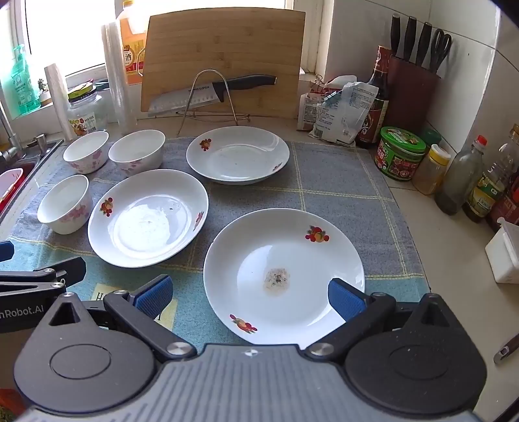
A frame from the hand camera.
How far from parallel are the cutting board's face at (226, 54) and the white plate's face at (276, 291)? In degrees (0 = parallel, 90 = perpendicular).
68 degrees
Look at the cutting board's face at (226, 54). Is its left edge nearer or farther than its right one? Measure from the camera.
Farther
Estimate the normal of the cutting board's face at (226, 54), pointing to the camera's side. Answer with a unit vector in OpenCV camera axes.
x=-0.09, y=0.40, z=-0.91
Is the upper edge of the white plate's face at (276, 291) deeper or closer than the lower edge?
Deeper
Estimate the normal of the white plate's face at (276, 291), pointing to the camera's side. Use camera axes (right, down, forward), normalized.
x=0.05, y=-0.68, z=-0.73
